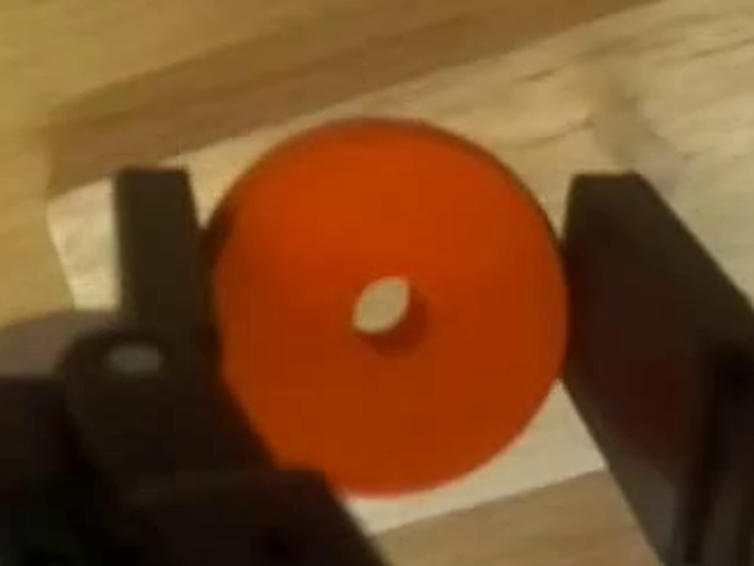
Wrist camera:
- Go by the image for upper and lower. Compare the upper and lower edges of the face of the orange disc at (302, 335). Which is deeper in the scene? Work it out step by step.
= Normal (right, down, forward): x=0.12, y=0.12, z=-0.99
Result: The lower edge
